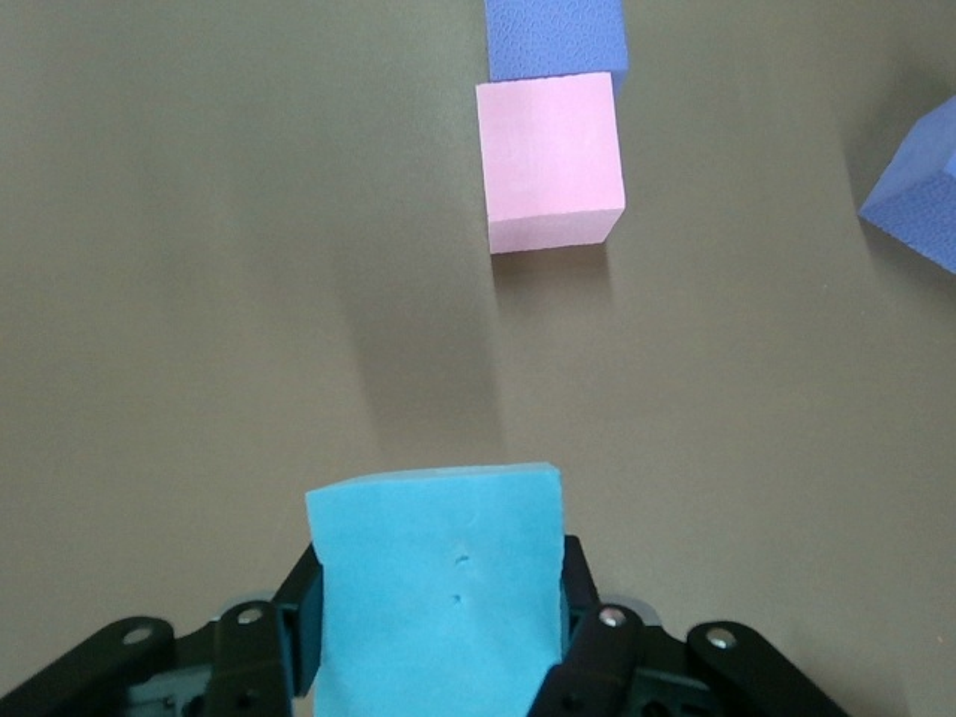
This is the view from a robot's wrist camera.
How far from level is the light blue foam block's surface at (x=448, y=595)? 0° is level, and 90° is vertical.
3 degrees.

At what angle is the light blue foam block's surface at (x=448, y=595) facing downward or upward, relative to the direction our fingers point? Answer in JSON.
{"direction": "up", "degrees": 9}

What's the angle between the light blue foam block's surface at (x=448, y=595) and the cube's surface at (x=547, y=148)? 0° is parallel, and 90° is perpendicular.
2 degrees.

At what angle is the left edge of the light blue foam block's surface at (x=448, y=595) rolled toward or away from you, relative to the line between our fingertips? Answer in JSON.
{"direction": "away", "degrees": 1}

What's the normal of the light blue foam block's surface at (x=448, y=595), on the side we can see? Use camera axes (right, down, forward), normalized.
(-0.02, -0.09, -1.00)

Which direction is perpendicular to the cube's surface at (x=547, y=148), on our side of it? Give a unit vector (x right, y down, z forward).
(-0.04, -0.05, -1.00)

